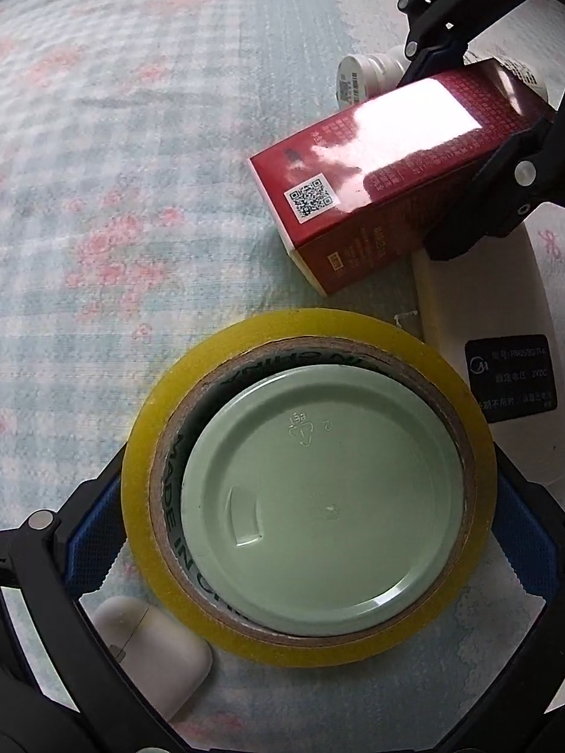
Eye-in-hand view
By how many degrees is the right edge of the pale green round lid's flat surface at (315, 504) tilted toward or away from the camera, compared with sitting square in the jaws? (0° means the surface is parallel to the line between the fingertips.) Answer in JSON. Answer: {"direction": "away", "degrees": 6}
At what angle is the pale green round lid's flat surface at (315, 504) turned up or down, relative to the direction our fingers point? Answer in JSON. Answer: {"direction": "up", "degrees": 31}
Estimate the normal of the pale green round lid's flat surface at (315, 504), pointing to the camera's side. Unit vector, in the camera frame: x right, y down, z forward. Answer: [0.04, -0.17, -0.99]
